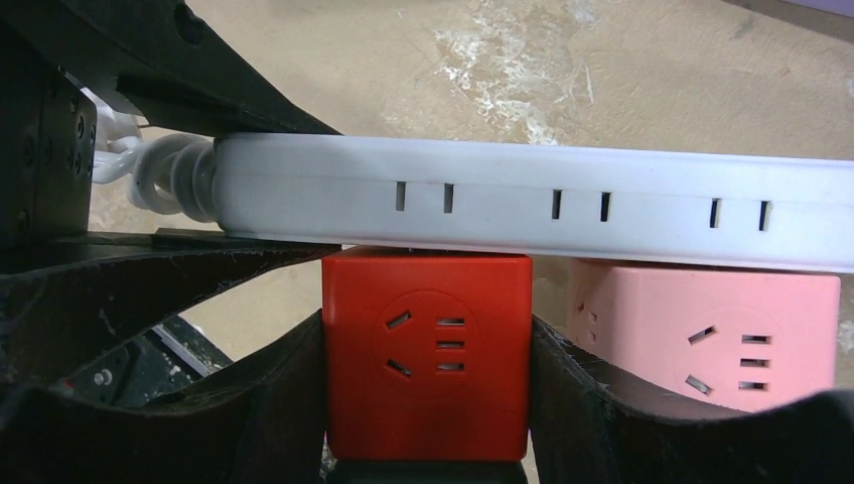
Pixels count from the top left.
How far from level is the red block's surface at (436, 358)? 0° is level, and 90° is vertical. 18 degrees
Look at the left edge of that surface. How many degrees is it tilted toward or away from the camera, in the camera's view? Away by 2 degrees
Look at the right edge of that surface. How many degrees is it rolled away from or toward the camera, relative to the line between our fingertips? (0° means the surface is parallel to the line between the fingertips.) Toward by 2 degrees
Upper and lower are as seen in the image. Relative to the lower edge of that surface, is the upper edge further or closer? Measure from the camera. Closer
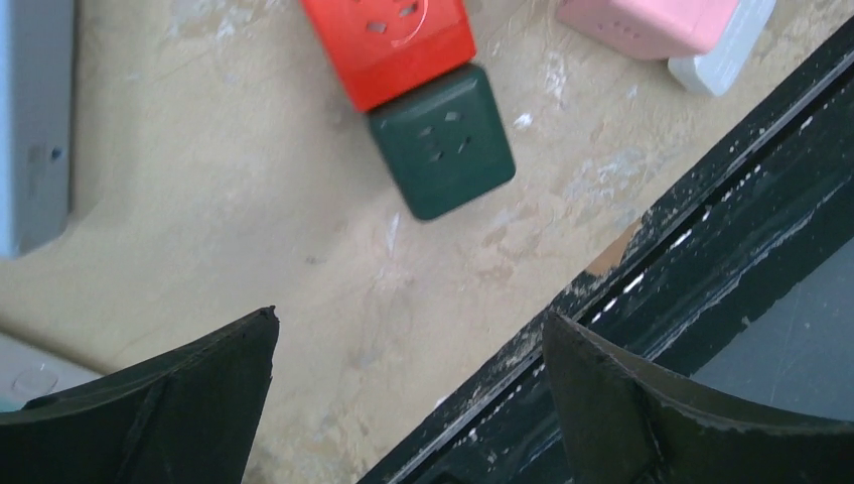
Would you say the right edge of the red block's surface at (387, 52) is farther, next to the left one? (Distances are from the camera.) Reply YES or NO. YES
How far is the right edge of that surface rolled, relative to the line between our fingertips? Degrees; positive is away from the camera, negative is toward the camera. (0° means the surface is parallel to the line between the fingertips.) 13
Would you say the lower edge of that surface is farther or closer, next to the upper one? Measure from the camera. Farther
